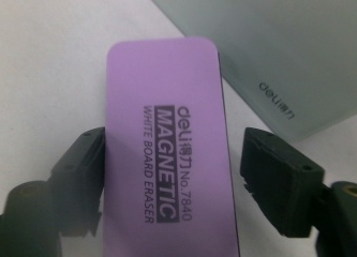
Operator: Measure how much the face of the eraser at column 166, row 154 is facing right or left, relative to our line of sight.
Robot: 0°
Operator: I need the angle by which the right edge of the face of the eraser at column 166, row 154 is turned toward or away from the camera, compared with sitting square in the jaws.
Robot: 4° toward the camera
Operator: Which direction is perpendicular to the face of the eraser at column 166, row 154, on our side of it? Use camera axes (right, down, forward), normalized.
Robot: (0.04, -0.22, -0.97)
